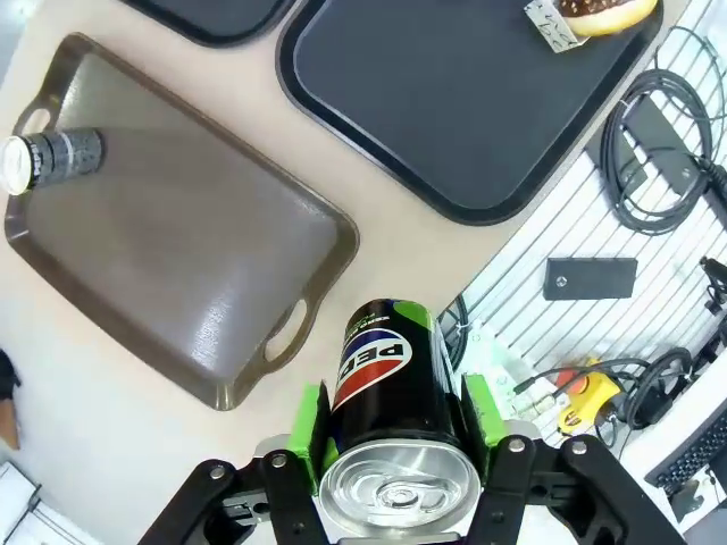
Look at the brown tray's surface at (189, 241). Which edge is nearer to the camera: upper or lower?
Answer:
Upper
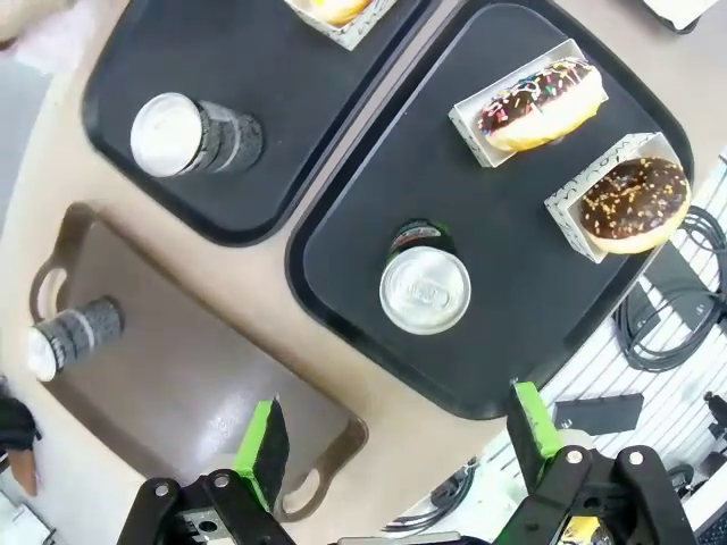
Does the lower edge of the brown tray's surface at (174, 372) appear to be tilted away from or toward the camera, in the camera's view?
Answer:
Away
